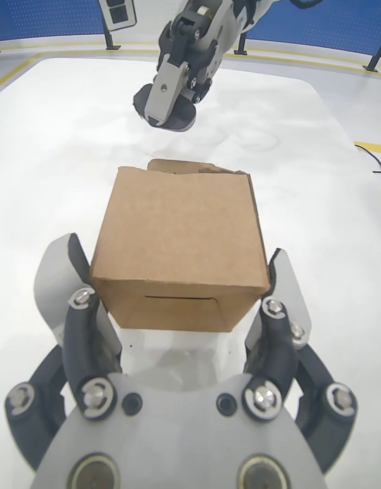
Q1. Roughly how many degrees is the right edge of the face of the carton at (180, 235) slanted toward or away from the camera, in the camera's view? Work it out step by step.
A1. Normal (right, down, forward): (0.08, -0.58, -0.81)
Result: Away by 3°.

